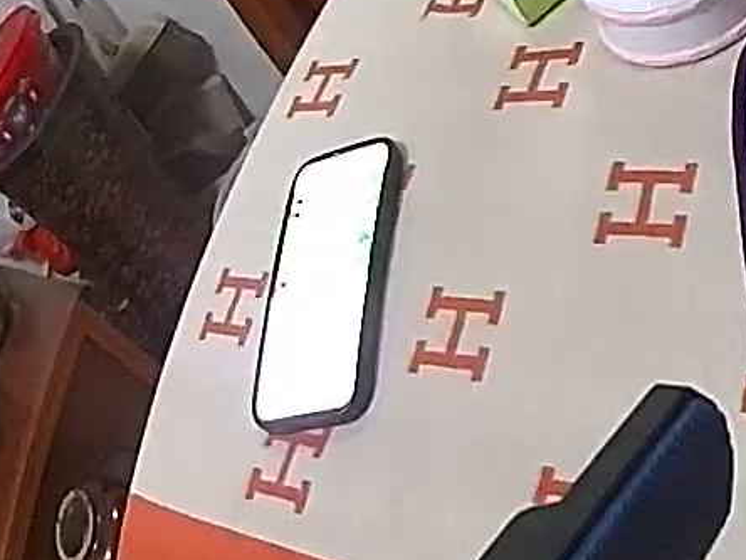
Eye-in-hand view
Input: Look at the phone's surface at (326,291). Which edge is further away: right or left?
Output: the left edge
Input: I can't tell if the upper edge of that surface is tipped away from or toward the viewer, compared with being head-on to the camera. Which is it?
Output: away from the viewer
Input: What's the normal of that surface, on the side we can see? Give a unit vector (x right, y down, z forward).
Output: (-0.58, -0.49, -0.65)
